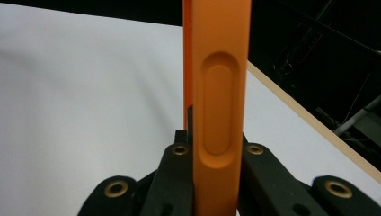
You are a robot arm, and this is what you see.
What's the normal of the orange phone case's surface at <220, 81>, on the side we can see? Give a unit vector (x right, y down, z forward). [-0.02, 0.34, -0.94]
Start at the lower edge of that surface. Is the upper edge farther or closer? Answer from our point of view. Closer.
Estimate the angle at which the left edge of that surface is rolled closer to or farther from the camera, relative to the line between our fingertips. Farther from the camera by 2 degrees.
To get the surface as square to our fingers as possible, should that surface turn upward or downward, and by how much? Turn it upward by 2 degrees.
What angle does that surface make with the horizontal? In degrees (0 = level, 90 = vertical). 71 degrees.
